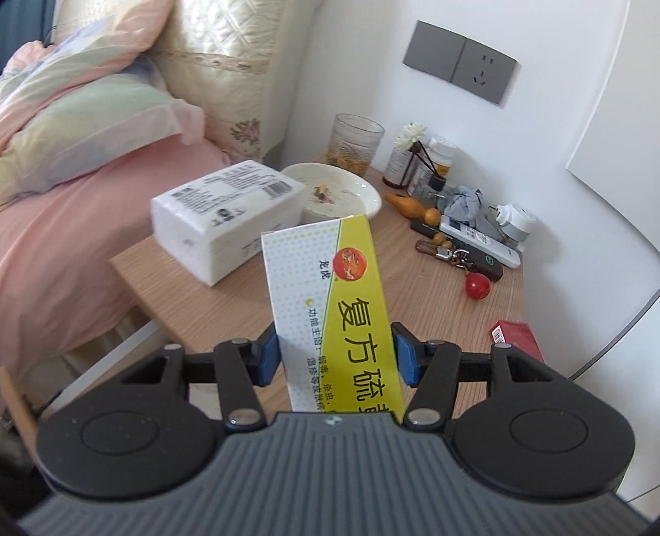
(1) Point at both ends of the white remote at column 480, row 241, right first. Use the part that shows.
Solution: column 520, row 263 and column 439, row 221
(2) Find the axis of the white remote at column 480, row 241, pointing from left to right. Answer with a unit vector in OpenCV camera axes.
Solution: [0.90, 0.42, -0.08]
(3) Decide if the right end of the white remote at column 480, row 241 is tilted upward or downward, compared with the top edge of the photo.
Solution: down
